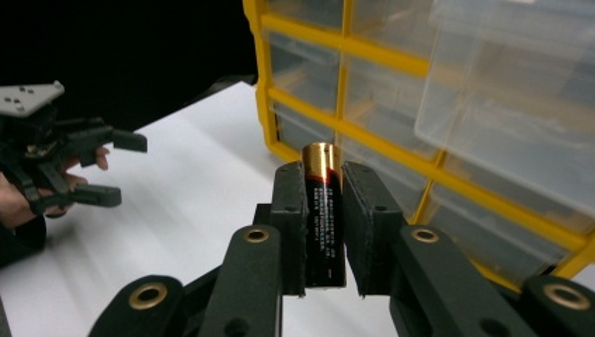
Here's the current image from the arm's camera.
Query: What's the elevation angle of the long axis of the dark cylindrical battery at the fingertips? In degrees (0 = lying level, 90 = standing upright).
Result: 21 degrees.
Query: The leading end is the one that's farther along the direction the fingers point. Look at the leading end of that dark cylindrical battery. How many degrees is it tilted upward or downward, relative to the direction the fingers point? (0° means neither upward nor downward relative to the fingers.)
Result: Up by 45 degrees.
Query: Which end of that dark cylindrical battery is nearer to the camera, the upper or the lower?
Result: Lower.
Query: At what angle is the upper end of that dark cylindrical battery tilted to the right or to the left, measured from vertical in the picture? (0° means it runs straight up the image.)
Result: Left by 2 degrees.
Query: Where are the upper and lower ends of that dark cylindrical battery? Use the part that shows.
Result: x=322, y=143 and x=327, y=287
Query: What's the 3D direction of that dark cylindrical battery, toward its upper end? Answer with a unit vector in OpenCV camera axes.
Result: (0.00, -0.89, 0.45)
